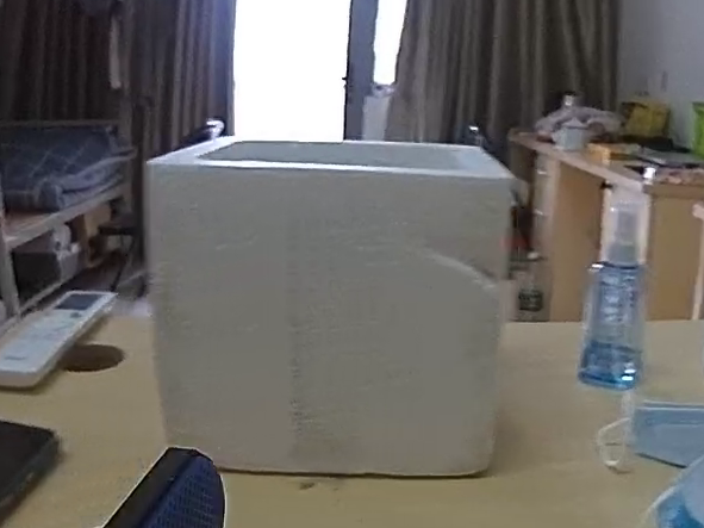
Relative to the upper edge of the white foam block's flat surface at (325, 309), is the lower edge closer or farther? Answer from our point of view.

Farther

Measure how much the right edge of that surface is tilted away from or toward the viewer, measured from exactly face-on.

Toward the viewer by 5 degrees

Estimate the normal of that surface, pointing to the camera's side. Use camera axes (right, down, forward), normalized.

(-0.05, 0.25, -0.97)

